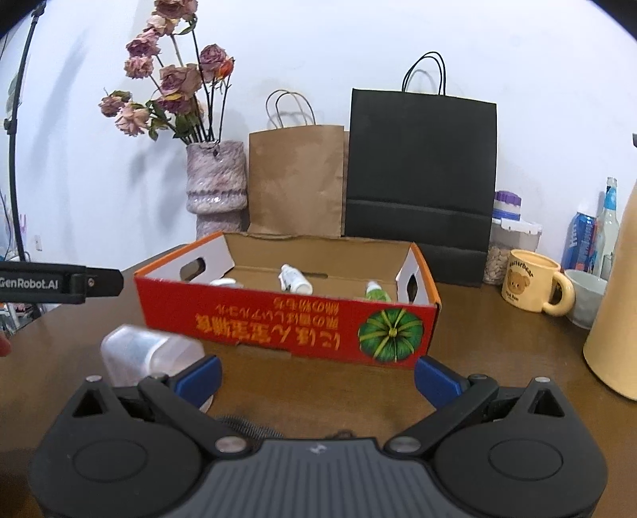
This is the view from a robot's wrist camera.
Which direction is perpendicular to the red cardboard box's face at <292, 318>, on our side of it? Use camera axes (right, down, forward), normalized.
(-0.19, 0.34, -0.92)

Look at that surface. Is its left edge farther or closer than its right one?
farther

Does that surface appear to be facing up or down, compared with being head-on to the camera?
down

